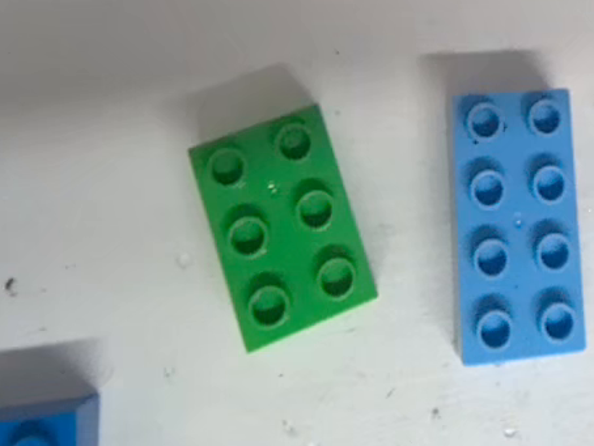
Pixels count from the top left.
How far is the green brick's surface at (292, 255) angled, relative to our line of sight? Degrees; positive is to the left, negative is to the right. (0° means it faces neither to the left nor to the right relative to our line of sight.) 4
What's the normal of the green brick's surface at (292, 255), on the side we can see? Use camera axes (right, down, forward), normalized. [-0.07, 0.02, -1.00]
